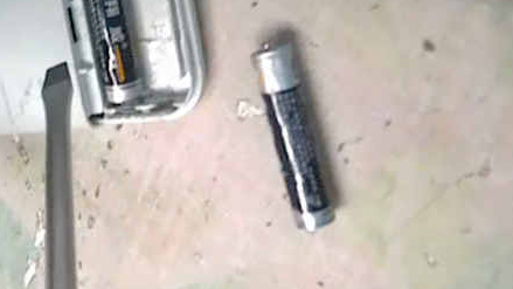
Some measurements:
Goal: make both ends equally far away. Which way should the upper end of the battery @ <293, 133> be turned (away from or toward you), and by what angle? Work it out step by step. Ends: upper <269, 41>; lower <318, 229>
Axis, lower to upper (right, down, forward): x=-0.24, y=-0.95, z=-0.19
Result: turn it away from me by 11 deg
